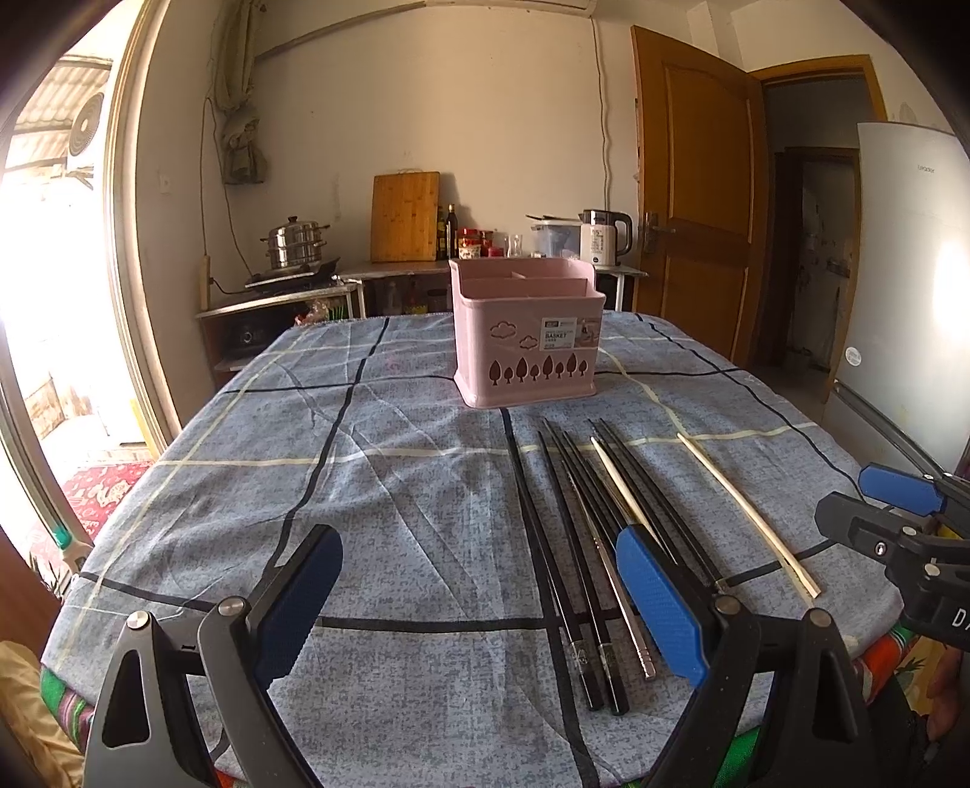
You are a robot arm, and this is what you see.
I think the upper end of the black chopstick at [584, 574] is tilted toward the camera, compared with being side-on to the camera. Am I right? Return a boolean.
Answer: False
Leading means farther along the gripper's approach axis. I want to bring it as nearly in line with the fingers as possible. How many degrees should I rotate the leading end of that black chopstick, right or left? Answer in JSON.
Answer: {"turn": "right", "degrees": 3}
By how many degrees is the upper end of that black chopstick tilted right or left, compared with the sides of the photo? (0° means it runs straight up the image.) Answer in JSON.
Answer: {"direction": "left", "degrees": 17}
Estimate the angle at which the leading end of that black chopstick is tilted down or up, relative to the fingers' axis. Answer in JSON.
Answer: {"direction": "up", "degrees": 16}
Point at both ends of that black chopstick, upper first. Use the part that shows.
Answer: [538, 433] and [622, 714]
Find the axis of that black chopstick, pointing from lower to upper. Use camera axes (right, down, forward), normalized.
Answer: (-0.07, -0.46, 0.89)
